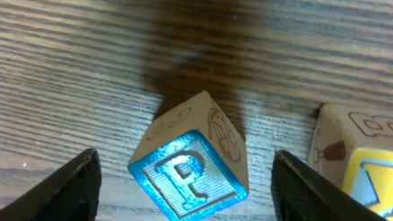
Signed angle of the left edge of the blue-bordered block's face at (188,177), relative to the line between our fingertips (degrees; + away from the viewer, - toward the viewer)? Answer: 6
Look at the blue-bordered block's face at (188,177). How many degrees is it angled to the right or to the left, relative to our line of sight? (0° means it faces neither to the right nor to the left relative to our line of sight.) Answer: Left by 6°
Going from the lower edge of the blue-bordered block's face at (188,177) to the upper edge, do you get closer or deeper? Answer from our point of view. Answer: Closer
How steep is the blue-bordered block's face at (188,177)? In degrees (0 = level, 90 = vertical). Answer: 6°
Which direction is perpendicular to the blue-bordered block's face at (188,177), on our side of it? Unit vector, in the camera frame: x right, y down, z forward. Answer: [-0.07, 0.35, -0.93]
